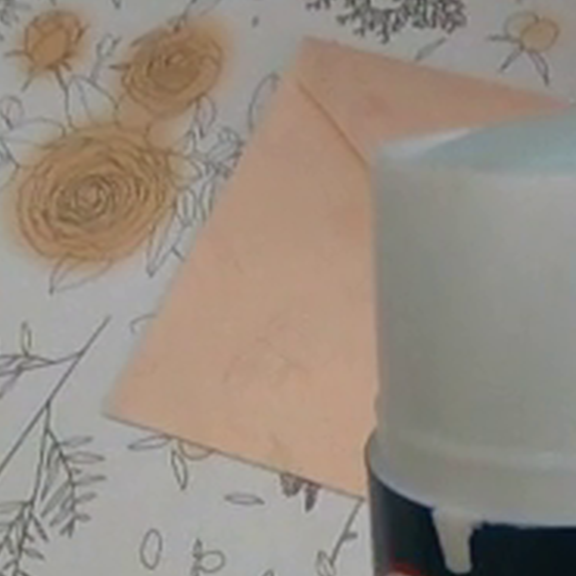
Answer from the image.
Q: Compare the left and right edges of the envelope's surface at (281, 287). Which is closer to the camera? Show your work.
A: Normal (right, down, forward): [-0.28, -0.47, -0.83]
Result: the right edge
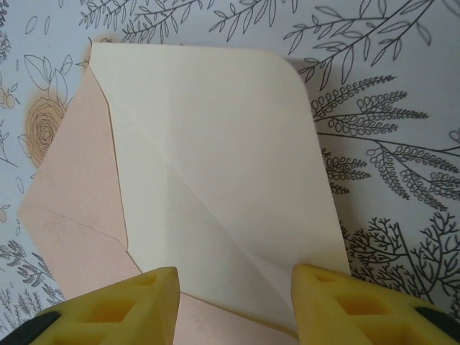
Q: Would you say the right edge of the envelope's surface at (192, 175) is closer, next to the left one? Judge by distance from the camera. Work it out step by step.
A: Normal (right, down, forward): [-0.46, 0.15, -0.88]
Result: yes
